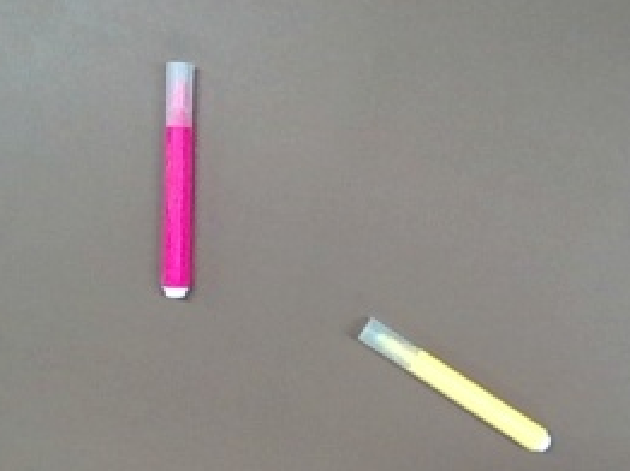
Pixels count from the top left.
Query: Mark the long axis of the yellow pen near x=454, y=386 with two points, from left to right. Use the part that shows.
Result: x=363, y=326 and x=548, y=446
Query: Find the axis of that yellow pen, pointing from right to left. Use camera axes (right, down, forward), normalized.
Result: x=-0.84, y=-0.54, z=0.02
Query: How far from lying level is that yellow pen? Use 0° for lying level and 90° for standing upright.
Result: 1 degree
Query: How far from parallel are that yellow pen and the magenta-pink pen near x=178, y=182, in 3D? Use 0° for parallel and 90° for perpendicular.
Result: 60 degrees
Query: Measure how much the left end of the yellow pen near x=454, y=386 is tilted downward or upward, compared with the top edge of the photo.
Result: 33 degrees upward
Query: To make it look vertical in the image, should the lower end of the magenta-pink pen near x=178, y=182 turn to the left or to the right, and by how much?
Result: Turn it 1 degree to the right
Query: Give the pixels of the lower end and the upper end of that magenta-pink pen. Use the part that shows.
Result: x=177, y=296 and x=180, y=62
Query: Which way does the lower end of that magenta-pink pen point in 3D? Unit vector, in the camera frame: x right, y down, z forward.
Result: x=-0.04, y=1.00, z=0.03
